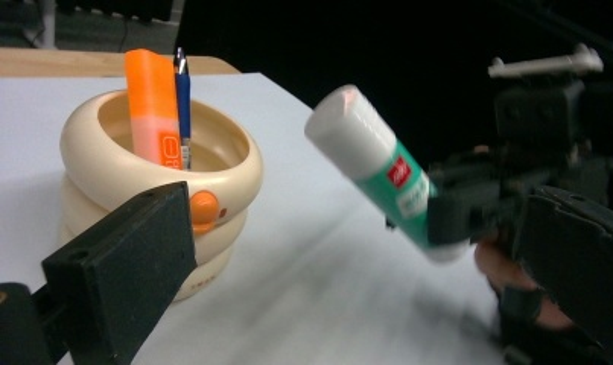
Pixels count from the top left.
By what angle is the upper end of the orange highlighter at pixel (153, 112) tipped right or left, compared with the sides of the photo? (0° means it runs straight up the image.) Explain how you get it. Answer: Ends: upper (147, 49); lower (159, 170)
Result: 5° left
